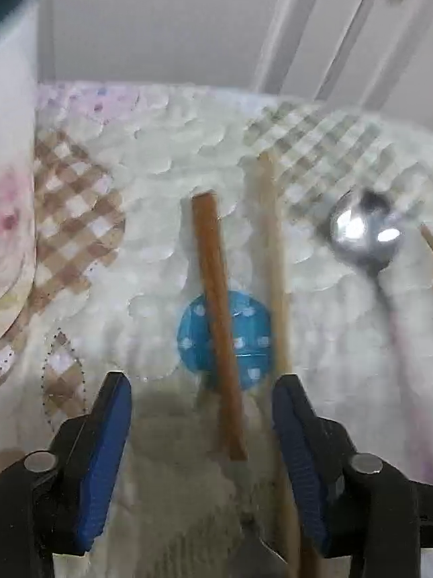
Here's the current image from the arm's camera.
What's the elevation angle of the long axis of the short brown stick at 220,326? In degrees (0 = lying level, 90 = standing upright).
1 degree
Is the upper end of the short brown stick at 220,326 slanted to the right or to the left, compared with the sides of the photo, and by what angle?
8 degrees left
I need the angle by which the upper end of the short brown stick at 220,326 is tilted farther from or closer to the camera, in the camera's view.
22 degrees farther
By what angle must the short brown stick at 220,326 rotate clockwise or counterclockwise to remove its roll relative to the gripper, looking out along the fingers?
Turn it 9 degrees CW
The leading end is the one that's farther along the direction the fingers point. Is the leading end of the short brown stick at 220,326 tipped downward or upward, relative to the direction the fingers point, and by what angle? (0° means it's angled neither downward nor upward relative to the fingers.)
49 degrees up
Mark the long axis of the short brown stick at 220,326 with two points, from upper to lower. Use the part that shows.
201,192 and 238,460
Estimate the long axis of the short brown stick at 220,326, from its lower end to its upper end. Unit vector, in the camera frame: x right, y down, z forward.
x=-0.13, y=-0.90, z=0.42
